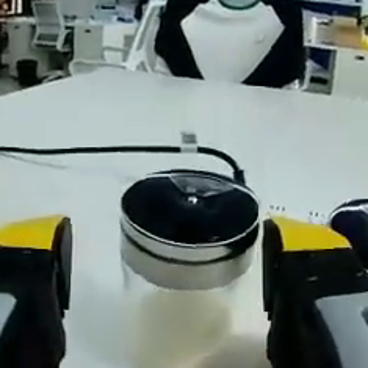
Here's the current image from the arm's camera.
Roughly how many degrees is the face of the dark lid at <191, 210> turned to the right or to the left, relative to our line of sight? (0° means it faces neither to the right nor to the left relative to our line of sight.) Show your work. Normal (right, down, forward): (0.04, -0.83, -0.56)
Result: To the right by 5°.
